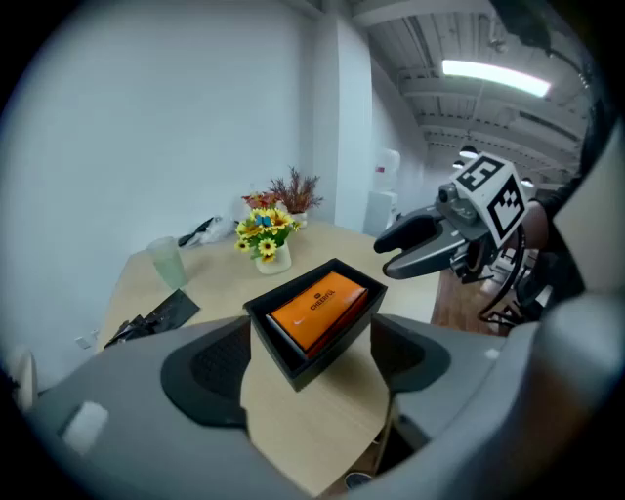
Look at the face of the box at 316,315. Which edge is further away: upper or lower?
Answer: Upper
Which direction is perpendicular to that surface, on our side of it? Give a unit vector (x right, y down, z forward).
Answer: (-0.02, -0.85, -0.53)
